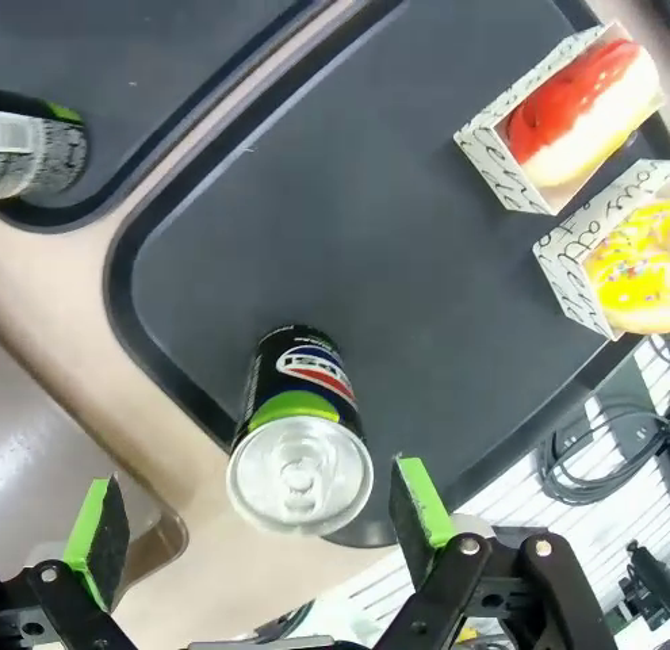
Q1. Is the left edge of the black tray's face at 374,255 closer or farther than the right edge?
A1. Closer

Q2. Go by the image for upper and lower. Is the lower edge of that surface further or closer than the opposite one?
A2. Further

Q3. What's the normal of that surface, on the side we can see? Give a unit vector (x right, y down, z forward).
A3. (0.11, 0.28, -0.95)

